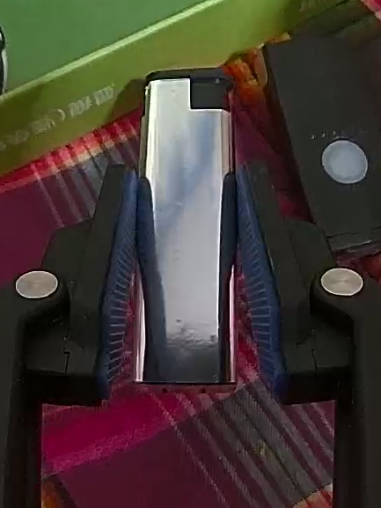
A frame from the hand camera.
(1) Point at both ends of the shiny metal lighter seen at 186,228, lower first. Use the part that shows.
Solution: 181,385 and 191,69
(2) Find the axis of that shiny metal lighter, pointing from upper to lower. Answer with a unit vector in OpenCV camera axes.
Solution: [-0.03, 0.97, -0.24]
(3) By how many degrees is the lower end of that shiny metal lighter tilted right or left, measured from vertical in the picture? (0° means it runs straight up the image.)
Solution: 2° left
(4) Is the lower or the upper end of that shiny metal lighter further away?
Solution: upper
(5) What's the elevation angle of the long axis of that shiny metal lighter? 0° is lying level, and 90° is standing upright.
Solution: 2°
